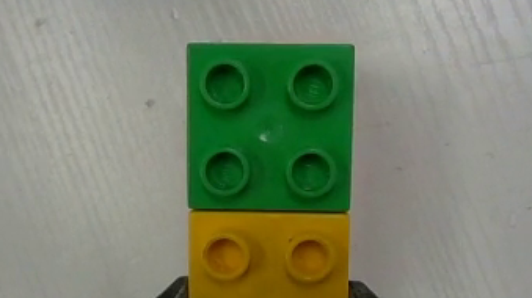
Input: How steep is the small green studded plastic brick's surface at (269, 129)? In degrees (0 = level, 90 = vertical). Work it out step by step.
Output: Normal (right, down, forward): (-0.01, 0.04, -1.00)
Up: (-0.12, 0.01, -0.99)
Result: 6 degrees
